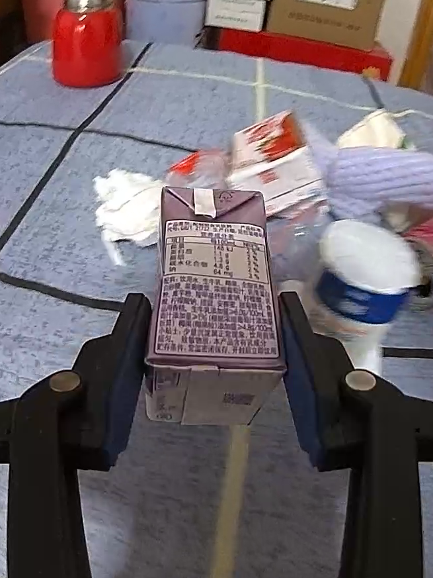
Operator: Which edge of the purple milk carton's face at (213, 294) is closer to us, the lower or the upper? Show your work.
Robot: Normal (right, down, forward): x=0.09, y=-0.51, z=-0.85
Result: the lower edge
